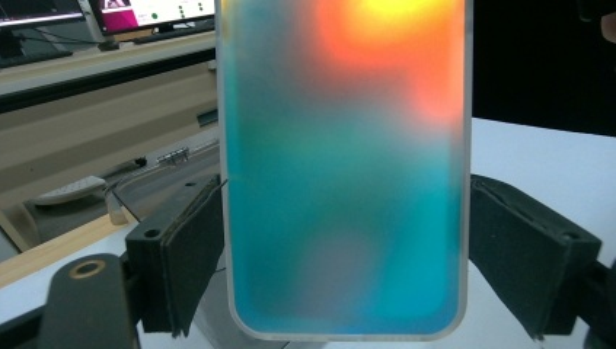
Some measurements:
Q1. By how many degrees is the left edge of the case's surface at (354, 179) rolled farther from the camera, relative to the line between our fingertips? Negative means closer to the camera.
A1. 5

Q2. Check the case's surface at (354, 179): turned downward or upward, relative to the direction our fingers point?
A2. up

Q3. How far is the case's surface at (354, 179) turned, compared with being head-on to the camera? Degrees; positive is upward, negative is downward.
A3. -8

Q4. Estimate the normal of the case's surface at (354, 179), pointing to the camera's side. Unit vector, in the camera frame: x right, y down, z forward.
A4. [-0.09, 0.12, -0.99]

